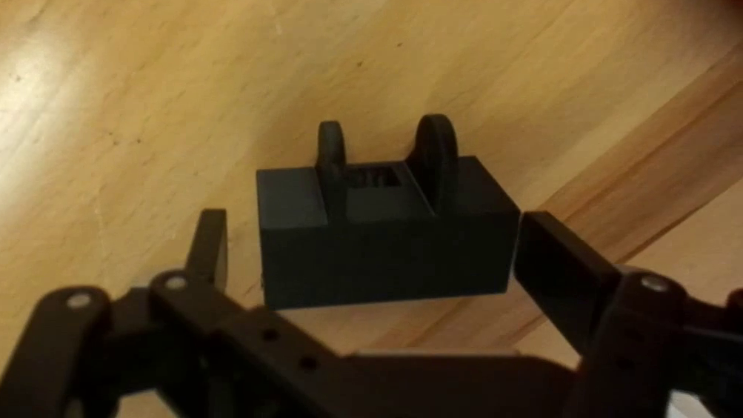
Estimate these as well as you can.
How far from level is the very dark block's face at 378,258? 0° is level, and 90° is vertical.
3 deg
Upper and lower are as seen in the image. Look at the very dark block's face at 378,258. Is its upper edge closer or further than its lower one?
closer
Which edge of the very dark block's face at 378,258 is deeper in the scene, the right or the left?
right
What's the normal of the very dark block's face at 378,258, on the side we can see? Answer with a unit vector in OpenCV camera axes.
[0.20, 0.50, -0.84]
